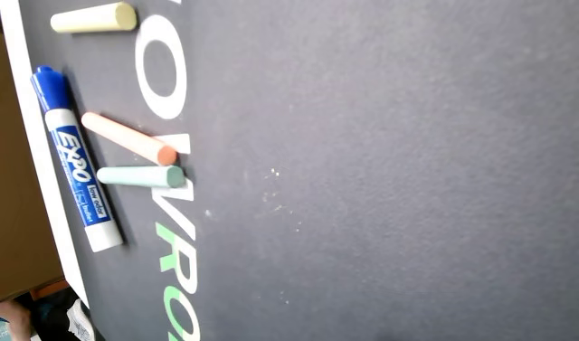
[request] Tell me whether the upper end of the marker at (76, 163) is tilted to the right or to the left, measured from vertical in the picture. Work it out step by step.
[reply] Ends: upper (43, 66); lower (107, 248)
Result: left
